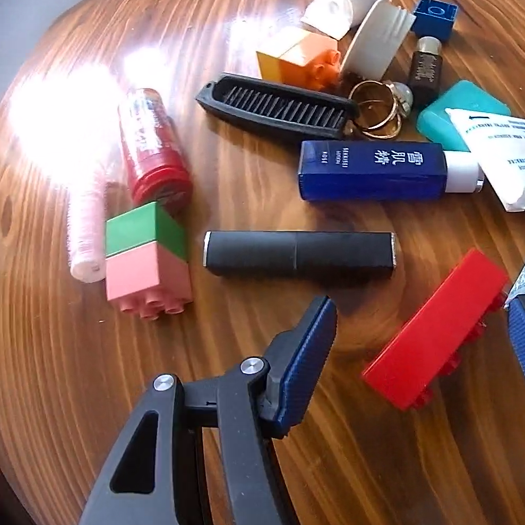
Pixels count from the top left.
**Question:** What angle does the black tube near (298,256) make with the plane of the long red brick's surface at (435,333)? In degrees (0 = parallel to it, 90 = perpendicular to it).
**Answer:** 2°

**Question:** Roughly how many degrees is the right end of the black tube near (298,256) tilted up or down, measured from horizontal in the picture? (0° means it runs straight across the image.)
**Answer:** 2° down

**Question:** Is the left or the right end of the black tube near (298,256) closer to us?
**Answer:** right

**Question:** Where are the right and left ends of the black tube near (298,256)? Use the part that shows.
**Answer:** (396,257) and (202,251)

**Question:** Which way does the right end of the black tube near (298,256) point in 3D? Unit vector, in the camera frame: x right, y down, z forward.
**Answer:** [0.95, 0.03, -0.30]

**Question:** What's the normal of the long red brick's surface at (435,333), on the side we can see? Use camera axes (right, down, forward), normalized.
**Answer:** [-0.25, -0.30, -0.92]

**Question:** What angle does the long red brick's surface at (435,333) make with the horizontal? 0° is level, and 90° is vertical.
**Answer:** 1°

